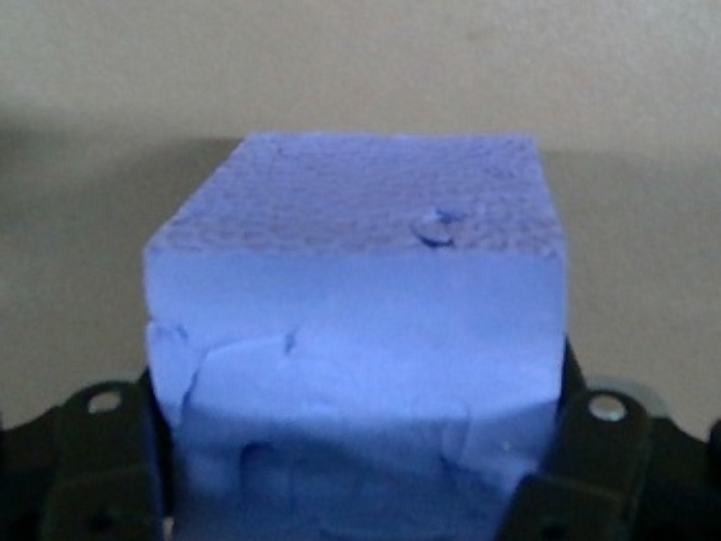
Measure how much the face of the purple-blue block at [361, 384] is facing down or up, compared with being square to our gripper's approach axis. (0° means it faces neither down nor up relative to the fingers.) Down by 6 degrees.
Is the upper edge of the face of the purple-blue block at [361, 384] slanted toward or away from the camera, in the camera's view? Toward.
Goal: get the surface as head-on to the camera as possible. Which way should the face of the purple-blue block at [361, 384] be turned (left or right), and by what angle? Turn it right by 7 degrees.
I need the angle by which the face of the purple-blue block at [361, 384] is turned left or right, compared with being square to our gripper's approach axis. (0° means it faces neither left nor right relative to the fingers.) Left by 2 degrees.
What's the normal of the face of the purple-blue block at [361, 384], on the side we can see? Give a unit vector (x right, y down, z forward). [-0.11, 0.44, -0.89]
